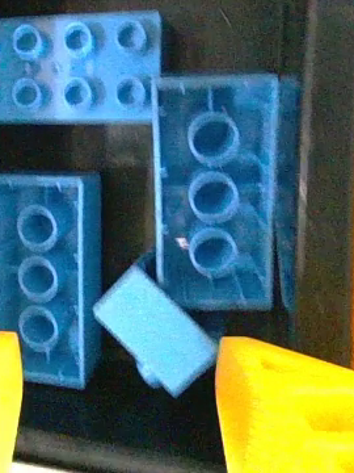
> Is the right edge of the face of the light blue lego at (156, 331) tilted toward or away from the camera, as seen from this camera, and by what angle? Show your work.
Normal (right, down, forward): [-0.11, 0.15, -0.98]
Result: 9 deg toward
